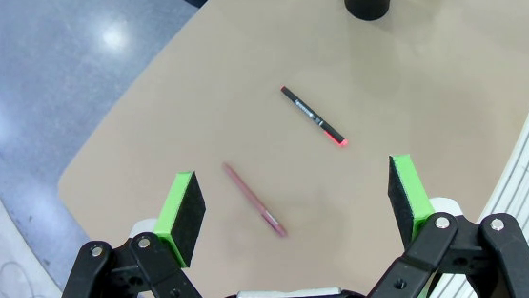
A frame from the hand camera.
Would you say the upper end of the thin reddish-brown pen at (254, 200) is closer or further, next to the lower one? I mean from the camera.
Further
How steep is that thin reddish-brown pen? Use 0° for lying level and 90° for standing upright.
1°
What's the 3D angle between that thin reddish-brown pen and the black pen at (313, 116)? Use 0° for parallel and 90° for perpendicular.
4°
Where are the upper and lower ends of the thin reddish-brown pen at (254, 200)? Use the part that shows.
(223, 163) and (285, 236)
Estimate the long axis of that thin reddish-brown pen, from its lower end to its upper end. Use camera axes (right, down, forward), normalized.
x=-0.64, y=-0.74, z=0.23
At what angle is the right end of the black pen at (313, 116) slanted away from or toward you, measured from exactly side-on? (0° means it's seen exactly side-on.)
Toward by 10°
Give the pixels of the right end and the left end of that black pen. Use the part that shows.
(346, 145) and (281, 87)
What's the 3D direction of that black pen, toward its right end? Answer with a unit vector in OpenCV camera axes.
x=0.69, y=0.69, z=-0.21
